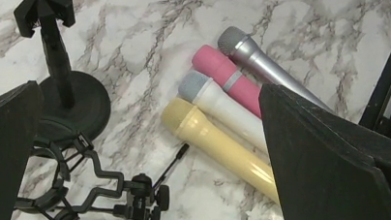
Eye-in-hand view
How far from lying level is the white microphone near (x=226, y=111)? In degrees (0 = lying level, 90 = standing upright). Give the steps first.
Ends: right (x=272, y=146); left (x=184, y=78)
Axis, left to right (right, down, forward): [0.79, 0.61, 0.09]
Up: [0.17, -0.39, -0.90]
Result: 10 degrees
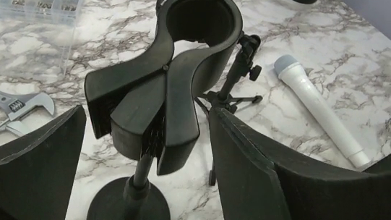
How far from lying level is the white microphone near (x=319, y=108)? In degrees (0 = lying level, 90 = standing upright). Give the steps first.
Ends: upper (x=279, y=57); lower (x=365, y=166)
Axis, lower to upper (right, down, forward): [-0.46, -0.83, 0.32]
Up: [0.24, -0.53, -0.82]
Result: 4 degrees
